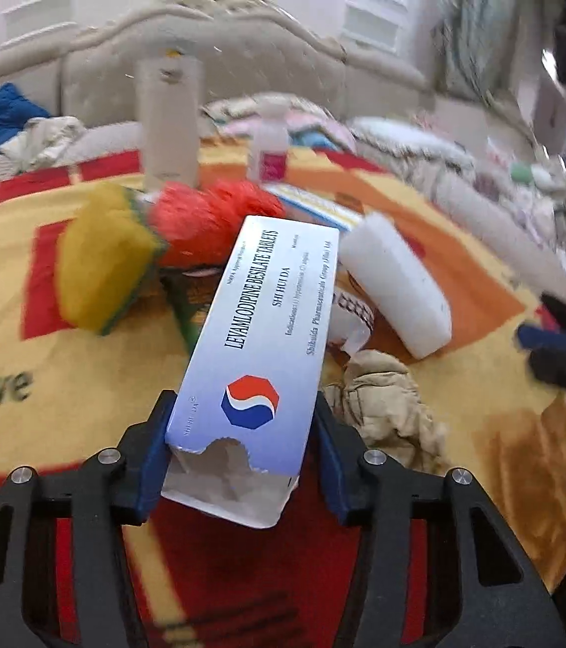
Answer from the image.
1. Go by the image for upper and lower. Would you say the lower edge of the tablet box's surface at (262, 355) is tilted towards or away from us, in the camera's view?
towards
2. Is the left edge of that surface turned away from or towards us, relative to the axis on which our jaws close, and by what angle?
away by 5 degrees
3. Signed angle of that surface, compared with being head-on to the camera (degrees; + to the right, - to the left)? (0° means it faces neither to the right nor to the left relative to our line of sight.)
0
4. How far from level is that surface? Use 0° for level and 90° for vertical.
15 degrees
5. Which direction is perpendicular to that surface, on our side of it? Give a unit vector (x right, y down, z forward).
[0.05, -0.50, -0.86]
